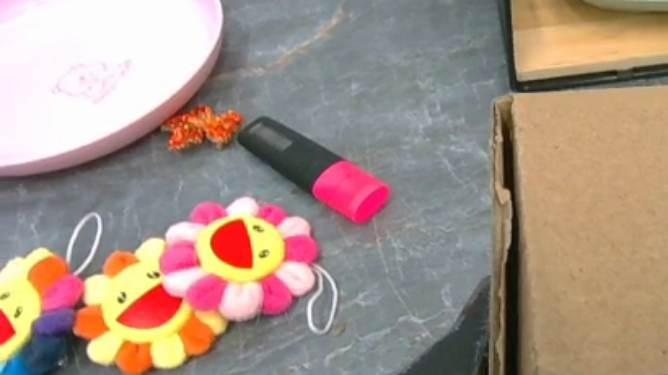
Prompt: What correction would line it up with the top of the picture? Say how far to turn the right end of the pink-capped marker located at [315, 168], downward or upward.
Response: turn it 32 degrees upward

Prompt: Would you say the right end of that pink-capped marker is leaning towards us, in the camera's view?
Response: yes

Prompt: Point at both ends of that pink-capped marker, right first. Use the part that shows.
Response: [381, 210] and [245, 124]

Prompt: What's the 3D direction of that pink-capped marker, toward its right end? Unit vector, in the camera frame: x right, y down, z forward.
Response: (0.62, 0.41, -0.67)

